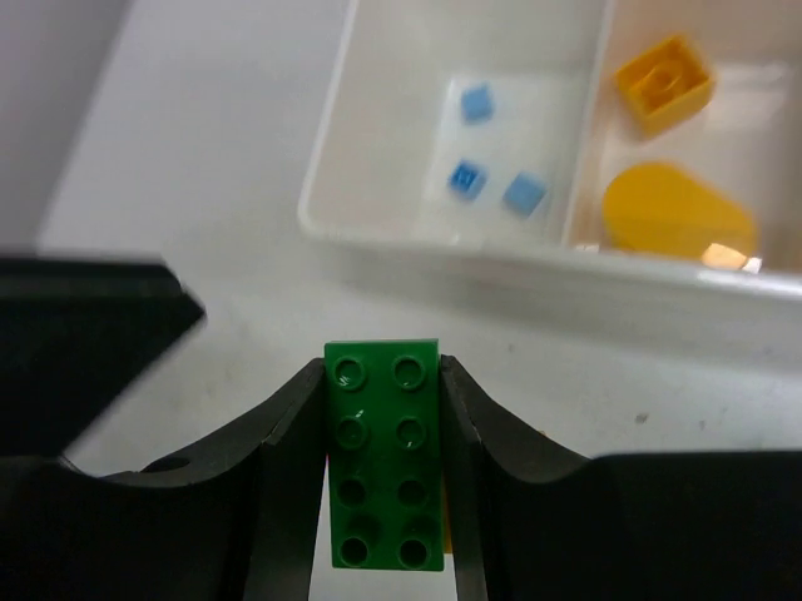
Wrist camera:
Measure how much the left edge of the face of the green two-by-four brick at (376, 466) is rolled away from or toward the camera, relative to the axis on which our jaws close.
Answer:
6° away
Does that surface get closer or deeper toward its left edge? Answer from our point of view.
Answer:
Deeper
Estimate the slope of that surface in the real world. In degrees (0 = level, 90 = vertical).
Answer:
21°
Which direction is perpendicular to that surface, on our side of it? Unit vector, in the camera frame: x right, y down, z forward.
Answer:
x=-0.12, y=0.01, z=-0.99
